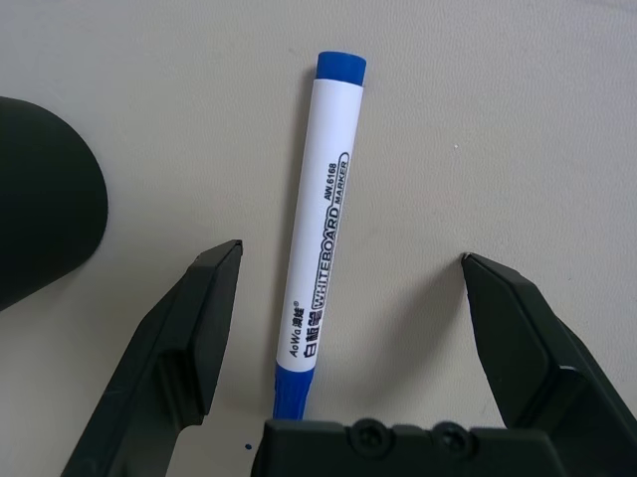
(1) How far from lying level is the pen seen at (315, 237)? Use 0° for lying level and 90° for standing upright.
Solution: 1°
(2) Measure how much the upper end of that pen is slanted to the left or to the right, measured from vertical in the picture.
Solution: right by 9°
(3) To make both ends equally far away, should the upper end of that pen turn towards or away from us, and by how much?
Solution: turn it away from us by 19°
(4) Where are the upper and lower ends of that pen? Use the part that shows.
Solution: (342, 52) and (287, 420)
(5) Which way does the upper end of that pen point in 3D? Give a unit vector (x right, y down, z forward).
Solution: [0.15, -0.95, -0.26]
